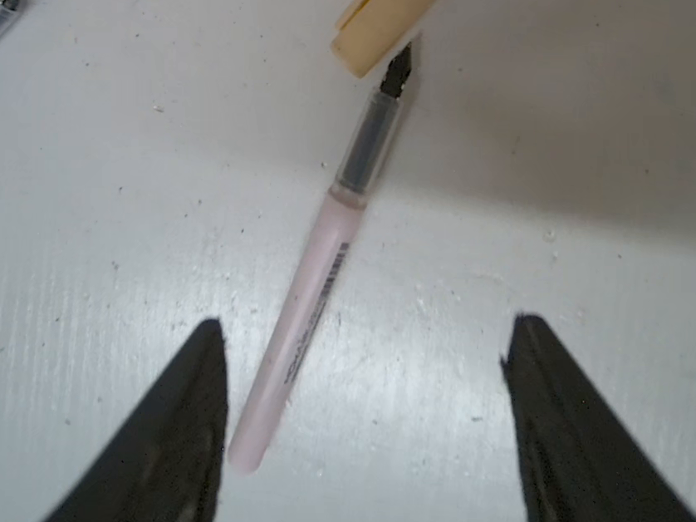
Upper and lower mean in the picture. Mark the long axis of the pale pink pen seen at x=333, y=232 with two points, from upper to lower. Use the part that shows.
x=409, y=43 and x=238, y=471
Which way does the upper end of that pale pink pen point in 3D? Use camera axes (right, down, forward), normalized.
[0.38, -0.83, -0.42]
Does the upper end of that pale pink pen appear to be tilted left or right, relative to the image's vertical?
Right.
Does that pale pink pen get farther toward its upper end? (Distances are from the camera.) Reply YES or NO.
NO
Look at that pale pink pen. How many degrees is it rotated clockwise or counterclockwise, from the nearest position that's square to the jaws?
24° clockwise.
